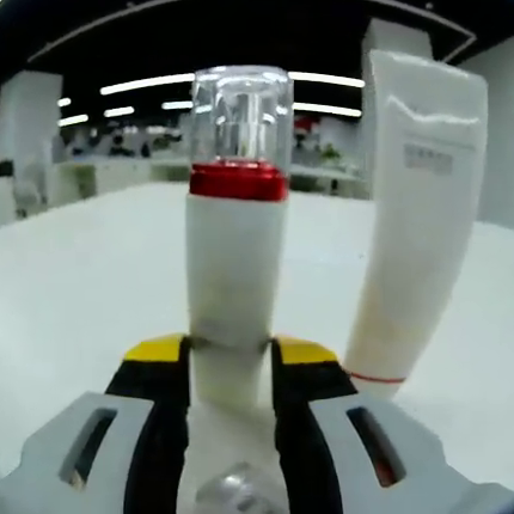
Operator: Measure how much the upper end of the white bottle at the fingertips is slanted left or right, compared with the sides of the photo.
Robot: 1 deg right
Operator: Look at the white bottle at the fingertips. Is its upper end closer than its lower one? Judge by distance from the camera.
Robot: yes
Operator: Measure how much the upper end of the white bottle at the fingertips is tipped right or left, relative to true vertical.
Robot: 1 deg left
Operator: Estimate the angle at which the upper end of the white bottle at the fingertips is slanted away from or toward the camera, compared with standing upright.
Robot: 4 deg away
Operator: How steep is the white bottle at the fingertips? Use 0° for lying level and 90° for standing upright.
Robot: 86 deg
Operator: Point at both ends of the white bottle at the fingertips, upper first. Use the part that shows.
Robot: (236,66) and (228,405)
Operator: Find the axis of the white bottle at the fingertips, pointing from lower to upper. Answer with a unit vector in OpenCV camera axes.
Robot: x=0.05, y=-0.94, z=-0.34
